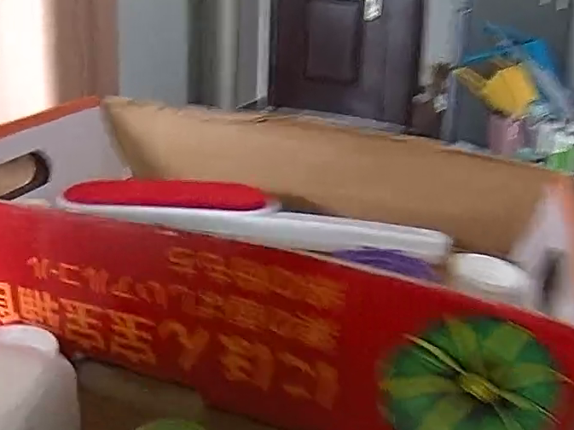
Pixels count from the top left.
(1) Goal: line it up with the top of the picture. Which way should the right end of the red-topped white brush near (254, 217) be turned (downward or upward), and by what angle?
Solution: turn it 9 deg up
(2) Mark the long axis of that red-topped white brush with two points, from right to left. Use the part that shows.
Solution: (449, 256) and (56, 192)
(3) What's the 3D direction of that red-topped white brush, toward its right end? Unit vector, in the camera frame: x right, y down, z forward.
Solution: (0.99, 0.16, 0.04)
